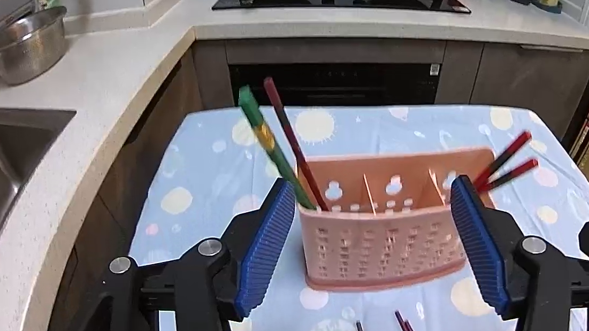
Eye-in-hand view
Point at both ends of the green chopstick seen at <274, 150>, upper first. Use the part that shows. <239, 88> and <311, 211>
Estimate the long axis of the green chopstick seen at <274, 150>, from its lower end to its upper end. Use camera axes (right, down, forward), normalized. x=-0.37, y=-0.65, z=-0.66
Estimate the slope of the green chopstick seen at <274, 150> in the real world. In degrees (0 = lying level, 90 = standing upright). 71°.
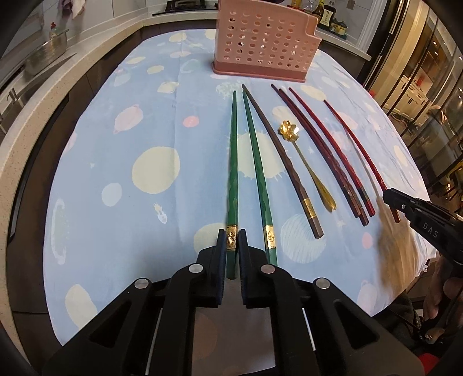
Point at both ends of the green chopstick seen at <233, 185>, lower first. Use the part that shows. <231, 279> and <234, 90>
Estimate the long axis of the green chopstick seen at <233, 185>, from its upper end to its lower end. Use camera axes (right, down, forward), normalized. x=-0.02, y=0.87, z=-0.50
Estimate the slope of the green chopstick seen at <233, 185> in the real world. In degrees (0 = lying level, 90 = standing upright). 3°.
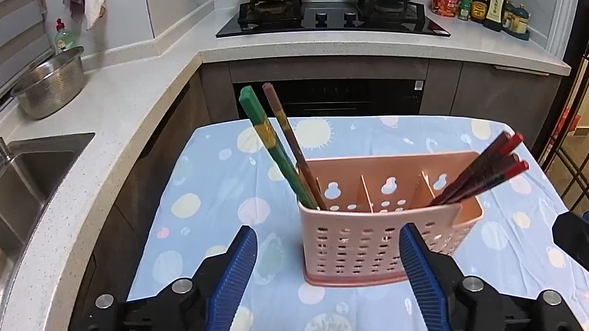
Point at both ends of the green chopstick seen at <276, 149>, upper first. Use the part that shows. <241, 88> and <312, 210>
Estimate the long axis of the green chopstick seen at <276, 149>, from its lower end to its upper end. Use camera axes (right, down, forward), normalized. x=-0.37, y=-0.66, z=-0.65
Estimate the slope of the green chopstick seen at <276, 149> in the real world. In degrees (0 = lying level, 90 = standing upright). 71°.
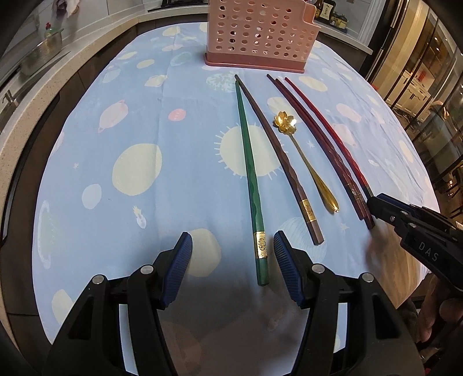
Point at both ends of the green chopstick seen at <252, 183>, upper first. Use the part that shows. <236, 81> and <263, 285>
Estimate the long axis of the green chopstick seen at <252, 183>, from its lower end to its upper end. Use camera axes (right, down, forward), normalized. x=-0.07, y=-0.90, z=0.43
